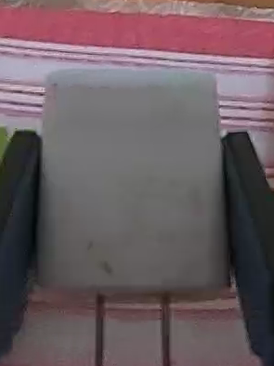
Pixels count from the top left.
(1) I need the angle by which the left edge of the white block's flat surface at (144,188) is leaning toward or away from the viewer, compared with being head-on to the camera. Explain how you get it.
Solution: Normal (right, down, forward): (0.03, -0.27, -0.96)
Result: toward by 2 degrees
